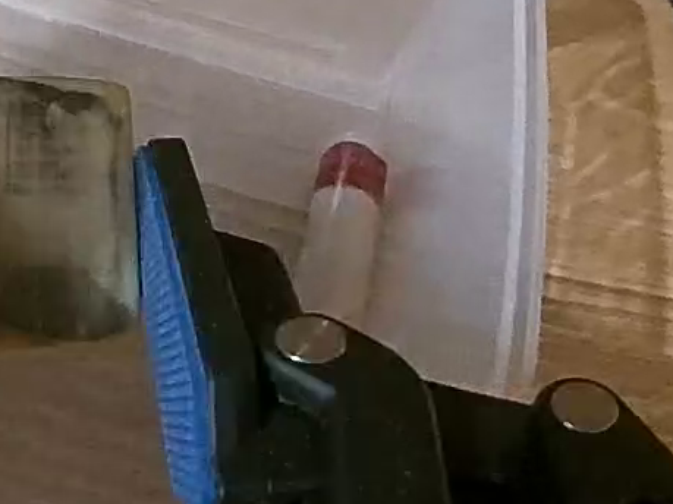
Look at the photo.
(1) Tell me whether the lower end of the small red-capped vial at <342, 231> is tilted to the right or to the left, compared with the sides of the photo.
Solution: to the left
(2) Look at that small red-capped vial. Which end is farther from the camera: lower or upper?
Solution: the upper end
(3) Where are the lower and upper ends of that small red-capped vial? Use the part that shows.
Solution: <324, 321> and <356, 140>
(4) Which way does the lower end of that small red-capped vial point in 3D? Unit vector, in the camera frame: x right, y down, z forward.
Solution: [-0.14, 0.89, -0.43]
